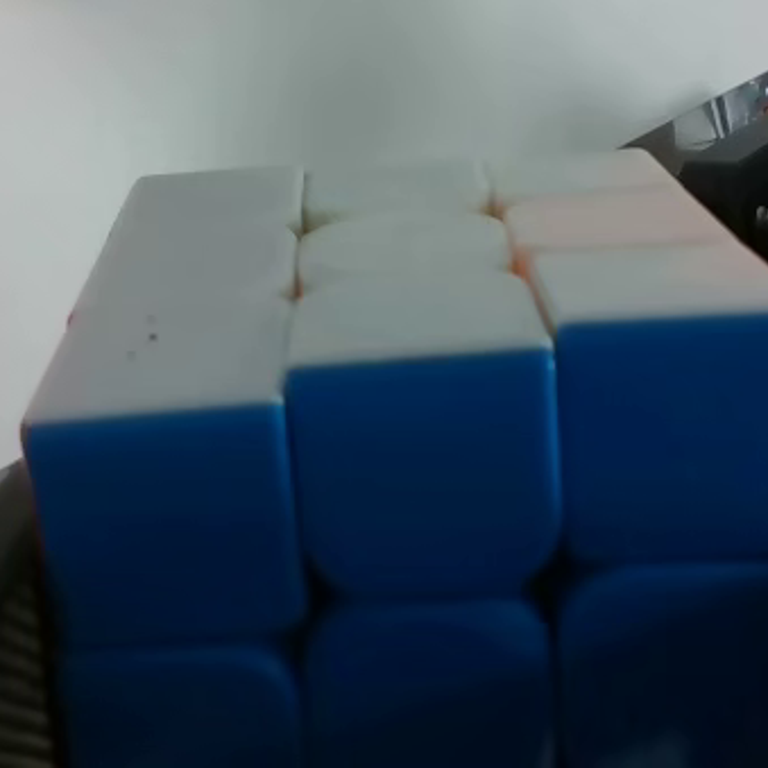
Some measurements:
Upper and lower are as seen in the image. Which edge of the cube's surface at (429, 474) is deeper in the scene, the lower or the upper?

Lower

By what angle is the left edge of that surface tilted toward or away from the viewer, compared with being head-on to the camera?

Toward by 5°

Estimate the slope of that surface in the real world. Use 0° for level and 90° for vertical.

41°

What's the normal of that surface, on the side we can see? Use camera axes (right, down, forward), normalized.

[0.04, 0.36, -0.93]

